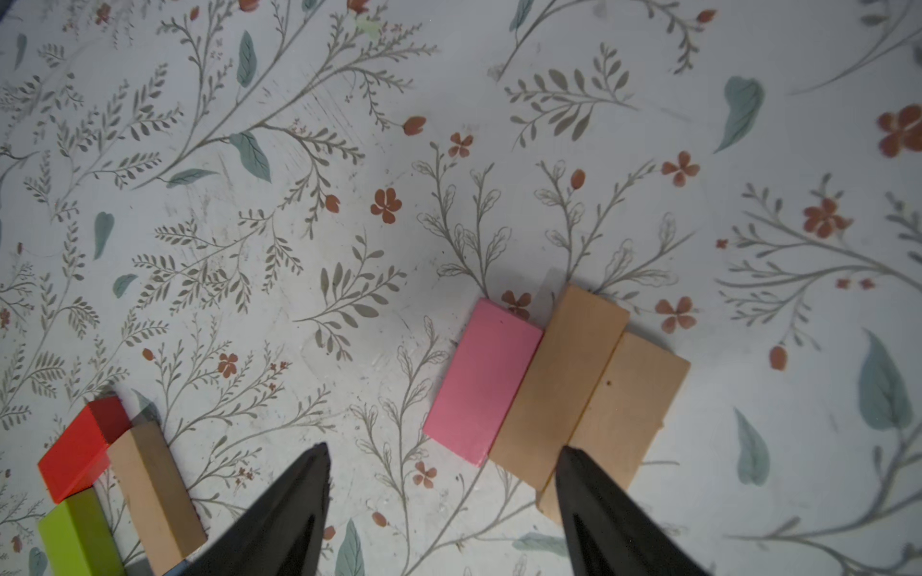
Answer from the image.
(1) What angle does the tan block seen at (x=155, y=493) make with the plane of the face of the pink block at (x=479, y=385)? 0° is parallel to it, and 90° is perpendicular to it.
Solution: 1°
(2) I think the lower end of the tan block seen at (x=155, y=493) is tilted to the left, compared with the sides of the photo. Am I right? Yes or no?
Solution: No
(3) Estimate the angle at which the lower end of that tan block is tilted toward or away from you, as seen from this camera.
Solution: 7° toward
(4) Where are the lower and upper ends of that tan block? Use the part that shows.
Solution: (x=182, y=560) and (x=129, y=429)
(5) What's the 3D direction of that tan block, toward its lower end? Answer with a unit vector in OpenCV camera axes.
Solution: x=0.56, y=0.82, z=-0.14
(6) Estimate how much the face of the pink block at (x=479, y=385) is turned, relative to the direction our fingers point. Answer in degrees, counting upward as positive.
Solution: 27
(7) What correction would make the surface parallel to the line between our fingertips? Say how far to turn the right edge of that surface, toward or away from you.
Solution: Turn it 14° away from me
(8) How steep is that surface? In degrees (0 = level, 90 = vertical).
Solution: 1°
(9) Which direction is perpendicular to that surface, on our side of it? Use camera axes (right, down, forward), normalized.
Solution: x=-0.21, y=0.00, z=-0.98
